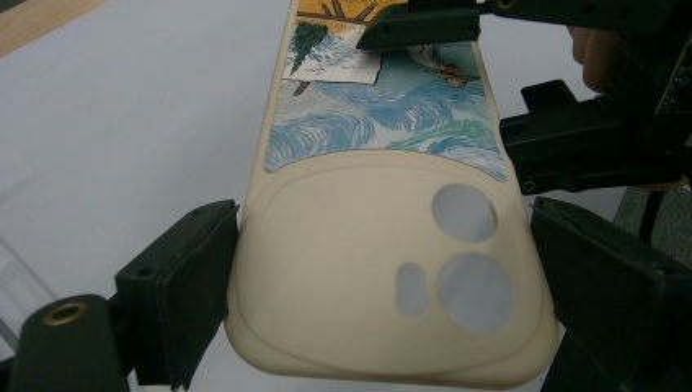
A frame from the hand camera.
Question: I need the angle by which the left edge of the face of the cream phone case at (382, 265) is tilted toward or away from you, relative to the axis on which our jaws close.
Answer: 0°

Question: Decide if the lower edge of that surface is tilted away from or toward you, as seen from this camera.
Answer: toward

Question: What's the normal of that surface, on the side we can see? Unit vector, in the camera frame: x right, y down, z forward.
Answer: x=-0.01, y=-0.39, z=-0.92

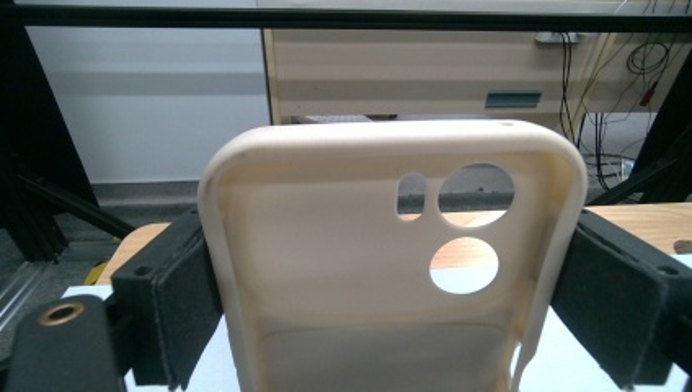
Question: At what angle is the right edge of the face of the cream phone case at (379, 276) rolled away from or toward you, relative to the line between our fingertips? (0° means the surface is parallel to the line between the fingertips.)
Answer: away by 2°

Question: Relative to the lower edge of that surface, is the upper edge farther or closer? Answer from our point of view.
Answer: closer

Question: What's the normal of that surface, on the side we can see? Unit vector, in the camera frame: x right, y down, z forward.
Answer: x=0.03, y=0.40, z=-0.92

